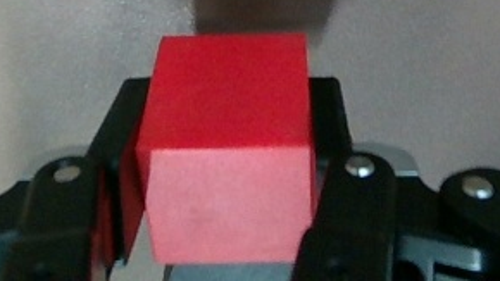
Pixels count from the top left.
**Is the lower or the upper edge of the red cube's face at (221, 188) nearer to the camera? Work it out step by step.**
Normal (right, down, forward): x=-0.02, y=0.65, z=-0.76
Result: Upper

